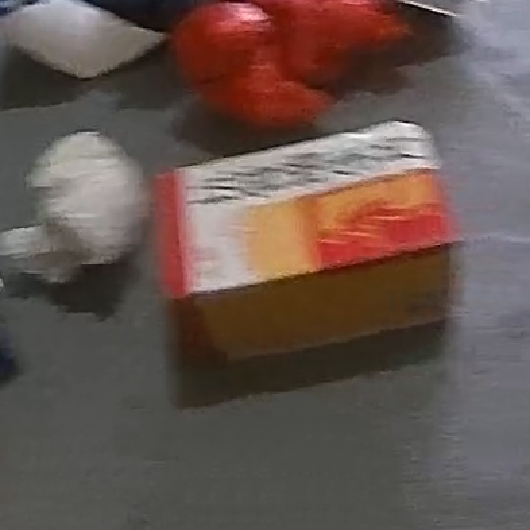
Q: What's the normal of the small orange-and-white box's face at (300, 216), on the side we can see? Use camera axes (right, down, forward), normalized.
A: [-0.18, -0.52, -0.84]
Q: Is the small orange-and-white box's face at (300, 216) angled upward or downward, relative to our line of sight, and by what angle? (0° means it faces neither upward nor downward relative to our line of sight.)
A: 35° upward
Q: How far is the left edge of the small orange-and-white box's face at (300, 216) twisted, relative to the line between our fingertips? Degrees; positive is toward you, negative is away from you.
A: -7
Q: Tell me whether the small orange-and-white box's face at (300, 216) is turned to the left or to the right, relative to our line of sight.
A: to the left
